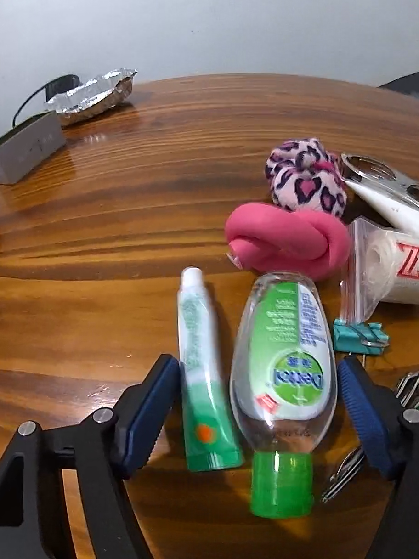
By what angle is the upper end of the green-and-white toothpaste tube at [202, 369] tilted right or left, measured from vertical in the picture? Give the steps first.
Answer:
Ends: upper [194, 266]; lower [216, 470]
Result: 6 degrees left
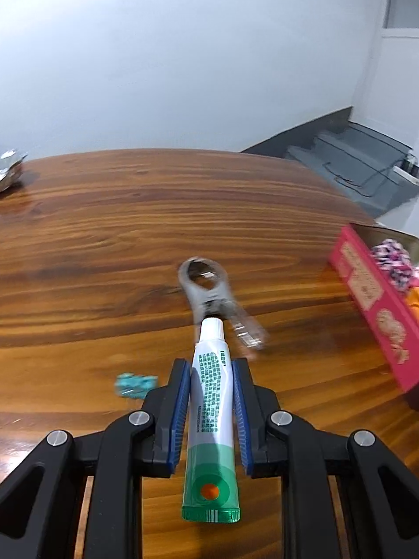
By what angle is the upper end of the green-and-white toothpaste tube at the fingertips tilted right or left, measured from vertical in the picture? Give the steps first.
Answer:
Ends: upper [212, 317]; lower [209, 522]
Result: 1 degree right
